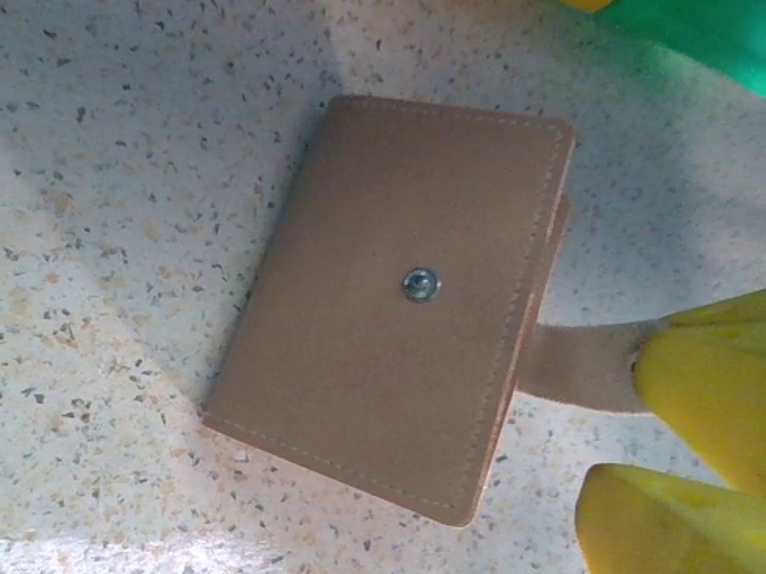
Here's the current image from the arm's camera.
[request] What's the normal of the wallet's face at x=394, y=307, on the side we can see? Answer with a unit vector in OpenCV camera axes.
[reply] x=-0.28, y=-0.29, z=-0.91
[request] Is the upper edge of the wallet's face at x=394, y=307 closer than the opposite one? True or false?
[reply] False
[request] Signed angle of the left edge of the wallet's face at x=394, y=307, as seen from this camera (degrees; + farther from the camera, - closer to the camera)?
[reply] 16
